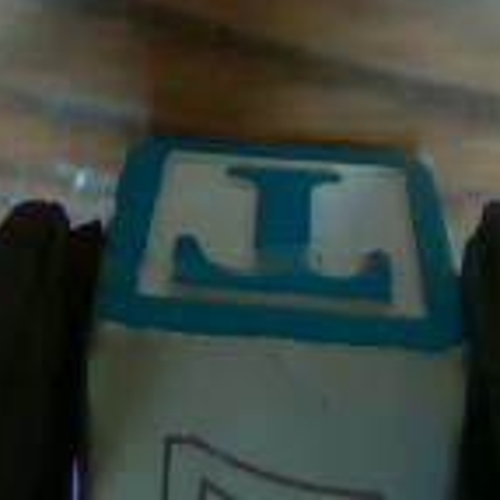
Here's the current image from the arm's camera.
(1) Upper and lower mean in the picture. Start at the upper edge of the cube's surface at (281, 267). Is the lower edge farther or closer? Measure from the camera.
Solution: closer
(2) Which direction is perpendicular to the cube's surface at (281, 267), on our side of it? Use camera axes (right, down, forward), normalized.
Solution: [0.05, -0.84, -0.54]
